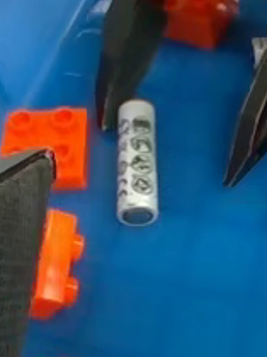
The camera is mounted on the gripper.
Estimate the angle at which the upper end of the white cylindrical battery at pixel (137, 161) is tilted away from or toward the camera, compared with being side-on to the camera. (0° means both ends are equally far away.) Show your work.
Ends: upper (136, 99); lower (138, 225)
Axis, lower to upper (right, down, forward): [-0.02, -0.86, 0.51]
Result: Away by 33 deg
